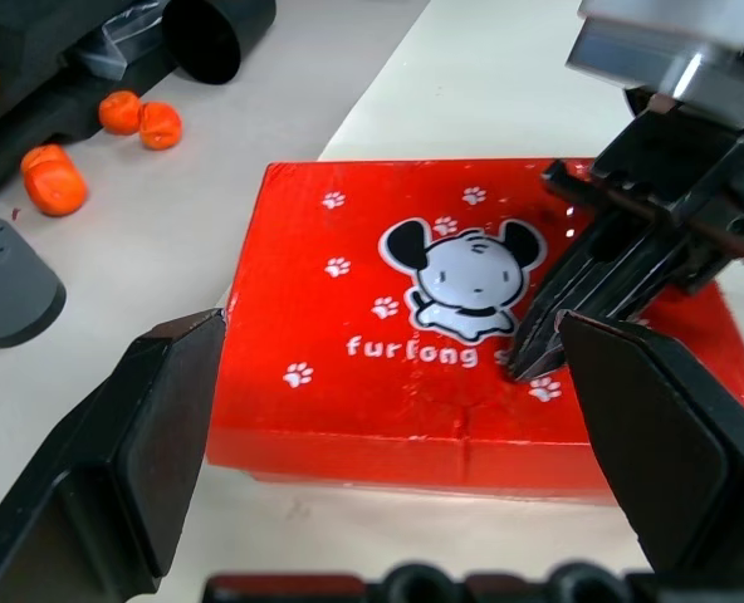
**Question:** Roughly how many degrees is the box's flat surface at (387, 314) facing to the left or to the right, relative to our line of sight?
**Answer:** 3 deg left.

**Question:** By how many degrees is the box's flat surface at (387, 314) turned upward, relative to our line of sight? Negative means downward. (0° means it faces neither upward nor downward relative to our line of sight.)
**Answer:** 33

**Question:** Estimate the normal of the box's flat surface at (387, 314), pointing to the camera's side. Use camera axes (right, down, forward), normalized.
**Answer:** (-0.06, -0.57, -0.82)

